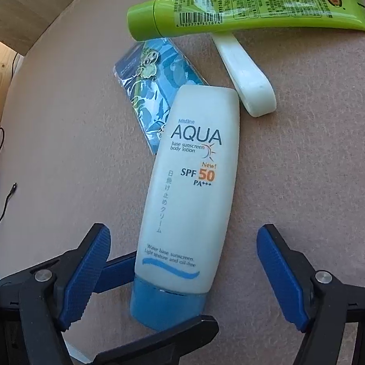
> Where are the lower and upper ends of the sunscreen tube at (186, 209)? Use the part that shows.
(162, 331) and (209, 84)
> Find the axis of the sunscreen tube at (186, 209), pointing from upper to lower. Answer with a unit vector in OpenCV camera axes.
x=-0.19, y=0.98, z=-0.06
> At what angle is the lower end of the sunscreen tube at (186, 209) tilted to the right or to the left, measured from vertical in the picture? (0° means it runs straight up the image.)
To the left by 11°.
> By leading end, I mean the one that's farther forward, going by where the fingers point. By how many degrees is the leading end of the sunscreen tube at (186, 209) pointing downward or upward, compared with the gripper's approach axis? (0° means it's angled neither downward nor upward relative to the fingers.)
Upward by 67°.
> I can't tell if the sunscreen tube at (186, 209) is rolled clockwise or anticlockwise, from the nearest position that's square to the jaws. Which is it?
Clockwise.
